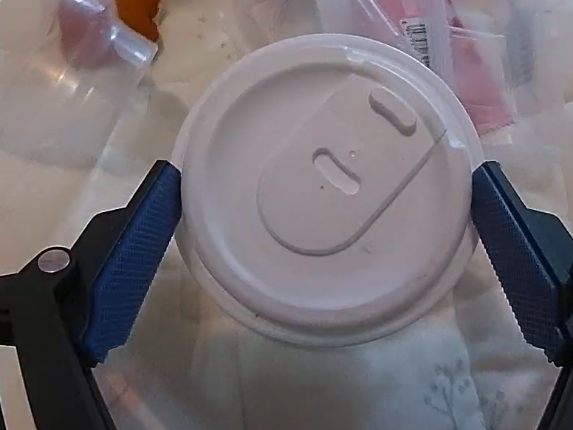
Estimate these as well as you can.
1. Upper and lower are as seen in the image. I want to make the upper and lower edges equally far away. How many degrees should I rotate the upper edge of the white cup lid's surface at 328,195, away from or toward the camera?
turn it toward the camera by 3°
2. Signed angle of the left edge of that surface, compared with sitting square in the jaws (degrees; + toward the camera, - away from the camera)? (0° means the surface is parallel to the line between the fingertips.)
-2
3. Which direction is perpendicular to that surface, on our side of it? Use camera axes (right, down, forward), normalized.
[-0.11, -0.02, -0.99]
